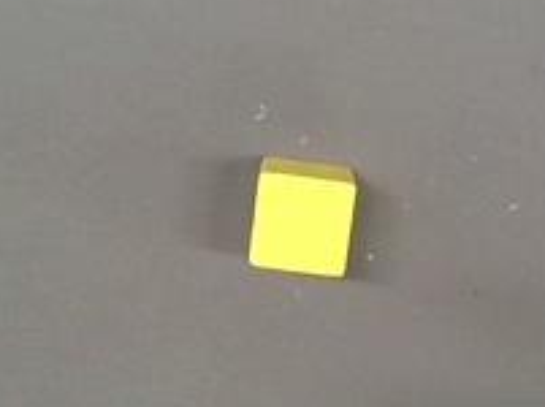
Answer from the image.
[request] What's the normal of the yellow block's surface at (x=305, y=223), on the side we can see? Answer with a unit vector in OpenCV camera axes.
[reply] [-0.03, 0.18, -0.98]
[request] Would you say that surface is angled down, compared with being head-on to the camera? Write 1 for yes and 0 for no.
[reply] 1
